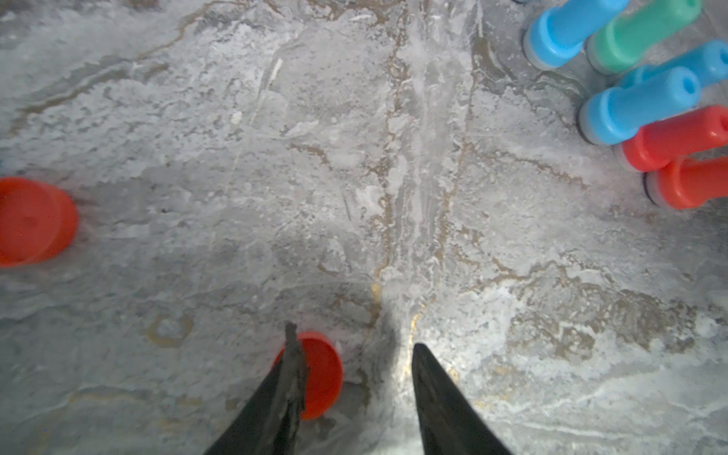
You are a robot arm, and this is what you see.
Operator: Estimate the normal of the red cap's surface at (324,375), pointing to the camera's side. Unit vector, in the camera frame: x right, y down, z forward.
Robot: x=-0.02, y=-0.09, z=-1.00
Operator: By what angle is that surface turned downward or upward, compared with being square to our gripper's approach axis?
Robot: up by 34°
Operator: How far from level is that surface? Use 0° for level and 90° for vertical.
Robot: 14°
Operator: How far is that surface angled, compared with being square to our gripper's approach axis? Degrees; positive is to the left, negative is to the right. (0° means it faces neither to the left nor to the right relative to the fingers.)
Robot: 3
